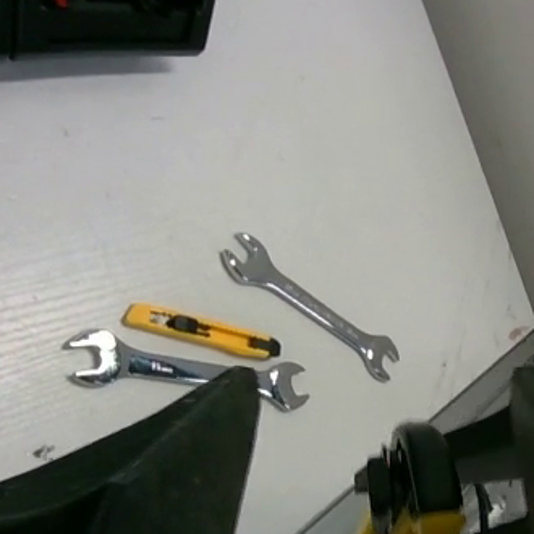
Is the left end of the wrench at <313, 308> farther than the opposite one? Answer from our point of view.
no
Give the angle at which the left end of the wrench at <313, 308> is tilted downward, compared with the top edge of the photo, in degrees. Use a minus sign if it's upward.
-35
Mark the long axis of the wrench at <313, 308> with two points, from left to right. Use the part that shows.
<226, 246> and <397, 367>
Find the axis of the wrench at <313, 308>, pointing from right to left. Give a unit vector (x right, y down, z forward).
x=-0.72, y=-0.53, z=-0.45
